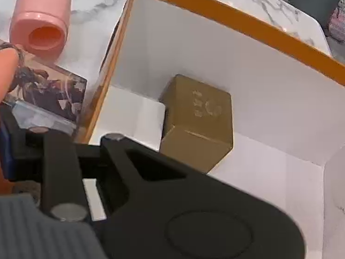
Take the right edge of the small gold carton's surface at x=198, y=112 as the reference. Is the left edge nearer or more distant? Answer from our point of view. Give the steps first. Normal (right, down, forward): x=0.45, y=-0.51, z=-0.74
Result: Nearer.
